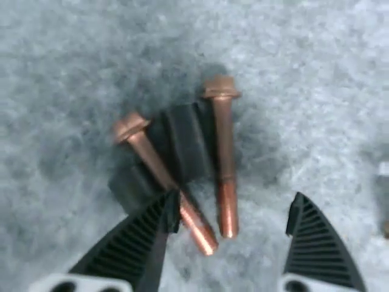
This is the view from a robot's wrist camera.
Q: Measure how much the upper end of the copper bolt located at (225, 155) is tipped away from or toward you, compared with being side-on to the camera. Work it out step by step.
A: Ends: upper (221, 75); lower (230, 237)
Axis, lower to upper (right, down, forward): [-0.06, -1.00, -0.06]
Result: Toward by 6°
